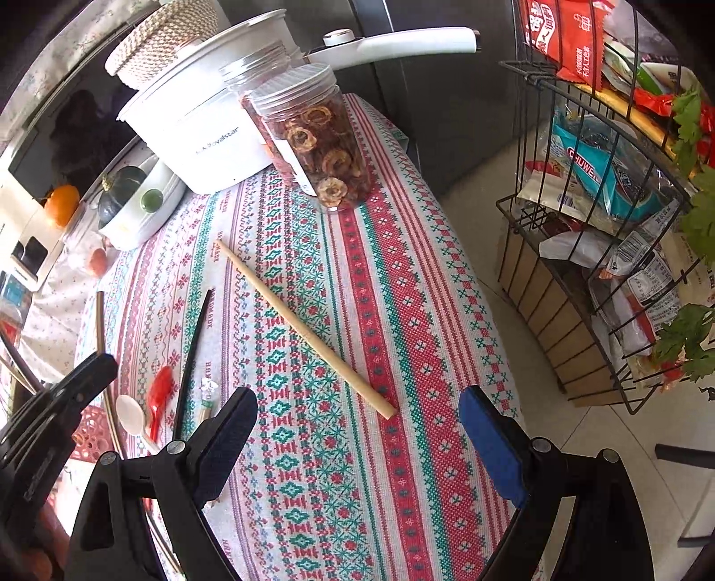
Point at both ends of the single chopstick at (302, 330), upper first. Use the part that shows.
(217, 239) and (394, 416)
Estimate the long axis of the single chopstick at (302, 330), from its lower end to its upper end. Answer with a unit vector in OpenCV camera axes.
(-0.69, -0.51, 0.51)
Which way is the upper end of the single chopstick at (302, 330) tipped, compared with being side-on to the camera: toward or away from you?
away
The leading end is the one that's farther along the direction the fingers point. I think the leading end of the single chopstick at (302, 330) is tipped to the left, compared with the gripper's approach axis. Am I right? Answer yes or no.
yes
